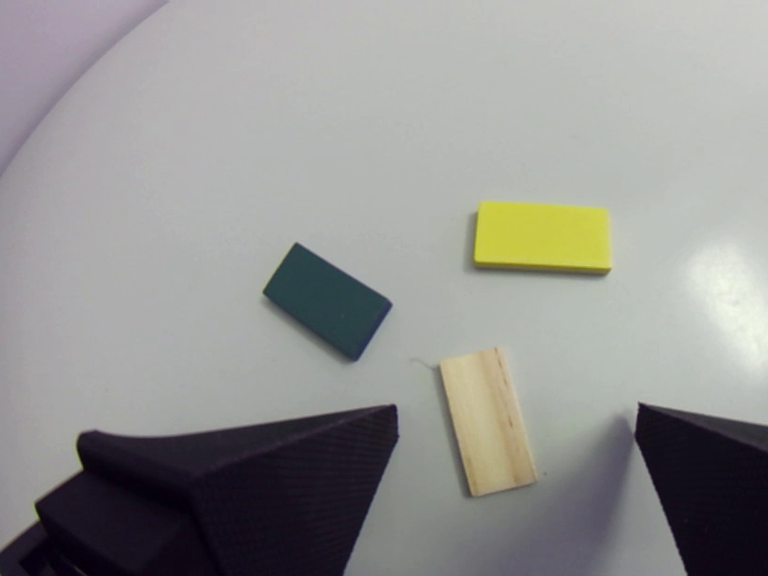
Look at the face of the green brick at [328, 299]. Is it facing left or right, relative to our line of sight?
left
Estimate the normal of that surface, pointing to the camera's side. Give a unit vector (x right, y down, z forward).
[-0.26, -0.31, -0.91]
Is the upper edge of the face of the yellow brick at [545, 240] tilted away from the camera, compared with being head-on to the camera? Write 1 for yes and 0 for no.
1
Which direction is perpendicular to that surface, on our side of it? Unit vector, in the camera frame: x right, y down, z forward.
[-0.28, -0.29, -0.91]
